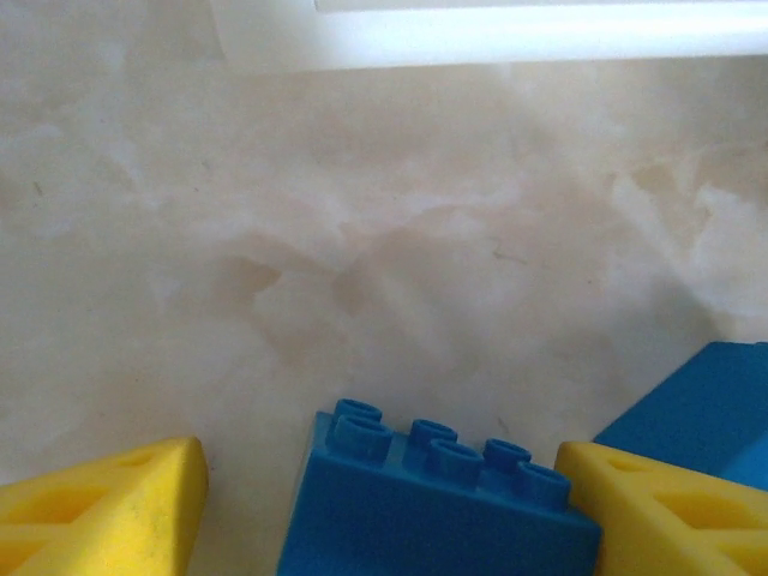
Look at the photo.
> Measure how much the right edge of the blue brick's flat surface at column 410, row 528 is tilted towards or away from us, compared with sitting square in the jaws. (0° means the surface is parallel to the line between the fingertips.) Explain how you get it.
Normal (right, down, forward): x=0.06, y=-0.06, z=-1.00
Line between the fingertips: x=1.00, y=0.01, z=0.01
Result: away from us by 3°
